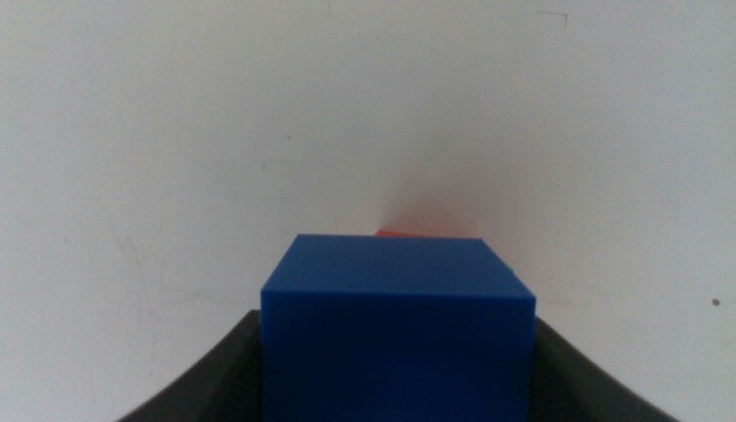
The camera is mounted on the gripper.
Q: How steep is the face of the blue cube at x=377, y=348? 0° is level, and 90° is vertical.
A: 7°
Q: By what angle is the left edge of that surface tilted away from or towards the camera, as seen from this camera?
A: towards by 6°
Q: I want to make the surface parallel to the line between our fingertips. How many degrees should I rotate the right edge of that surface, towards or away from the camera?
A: turn it towards the camera by 4°
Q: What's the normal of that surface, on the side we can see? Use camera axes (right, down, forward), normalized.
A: (0.07, 0.05, -1.00)
